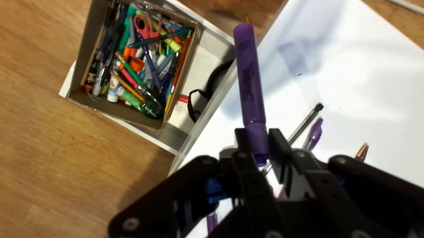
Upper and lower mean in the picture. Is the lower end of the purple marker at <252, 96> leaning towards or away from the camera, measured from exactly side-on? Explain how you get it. Ends: lower <260, 166>; upper <243, 22>
Axis, upper to lower (right, down, forward): (0.05, 0.93, -0.36)
Result: towards the camera
